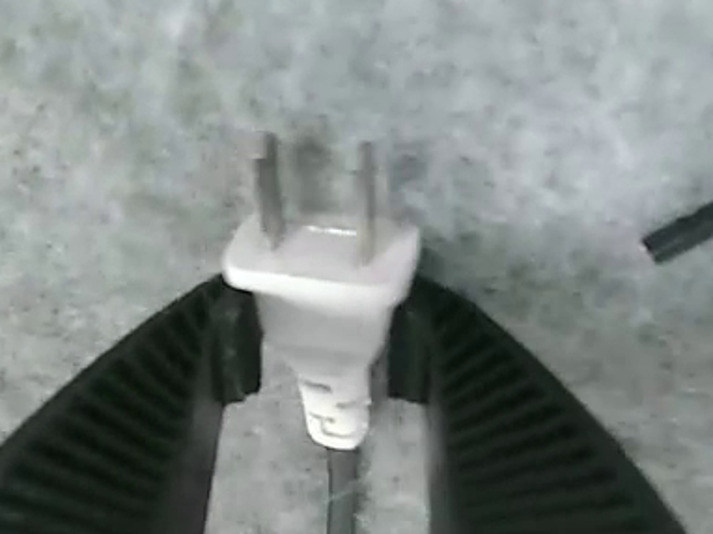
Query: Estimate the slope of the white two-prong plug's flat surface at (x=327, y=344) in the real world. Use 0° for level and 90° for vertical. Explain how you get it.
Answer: Normal (right, down, forward): [-0.11, 0.75, -0.66]
Up: [-0.16, 0.61, -0.78]
Result: 11°
